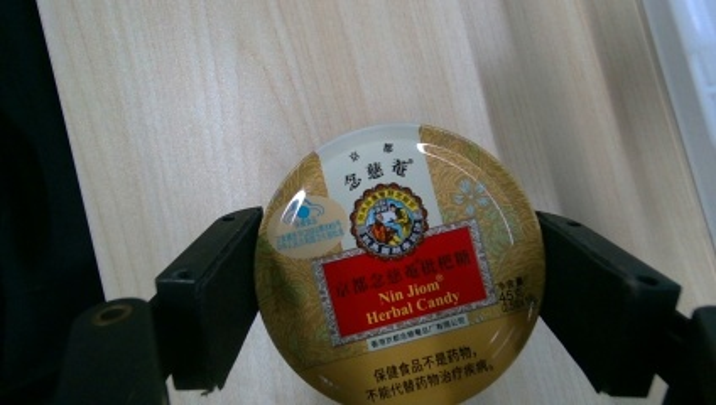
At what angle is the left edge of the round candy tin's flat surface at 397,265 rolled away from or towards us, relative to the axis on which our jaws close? 0°.
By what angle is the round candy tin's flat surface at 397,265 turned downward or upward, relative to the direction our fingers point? Upward by 20°.
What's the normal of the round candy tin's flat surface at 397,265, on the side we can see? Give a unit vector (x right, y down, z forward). (0.02, -0.04, -1.00)
